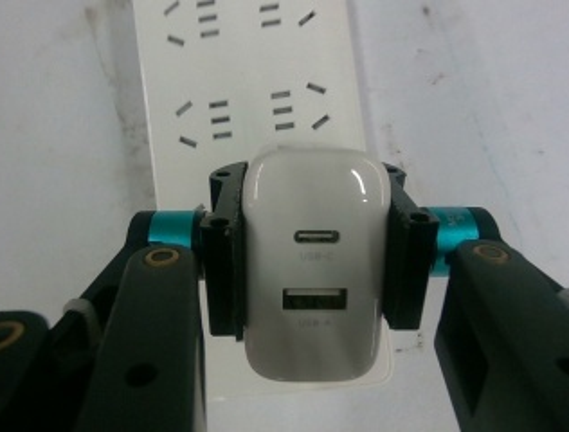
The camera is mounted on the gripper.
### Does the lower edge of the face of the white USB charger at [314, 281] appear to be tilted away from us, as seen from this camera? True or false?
true

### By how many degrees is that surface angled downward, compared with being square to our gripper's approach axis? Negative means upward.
-7

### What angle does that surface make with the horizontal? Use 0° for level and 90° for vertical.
11 deg

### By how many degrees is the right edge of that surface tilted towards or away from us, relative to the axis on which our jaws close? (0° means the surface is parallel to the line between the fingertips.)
2 deg towards

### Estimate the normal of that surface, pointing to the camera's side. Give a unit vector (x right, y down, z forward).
x=0.00, y=0.19, z=-0.98

